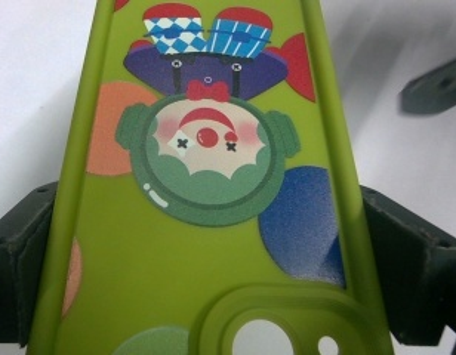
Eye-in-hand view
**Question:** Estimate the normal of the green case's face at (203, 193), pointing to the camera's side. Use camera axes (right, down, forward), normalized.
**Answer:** [0.16, -0.37, -0.91]

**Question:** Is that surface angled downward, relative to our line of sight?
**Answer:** No.

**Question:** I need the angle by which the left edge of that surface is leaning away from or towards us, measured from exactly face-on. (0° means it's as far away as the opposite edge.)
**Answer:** 5 deg towards.

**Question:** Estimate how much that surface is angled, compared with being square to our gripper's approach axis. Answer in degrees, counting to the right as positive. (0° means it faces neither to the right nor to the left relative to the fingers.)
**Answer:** 0

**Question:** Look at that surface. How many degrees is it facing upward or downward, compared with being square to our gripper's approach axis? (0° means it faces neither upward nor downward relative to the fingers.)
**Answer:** 39 deg up.

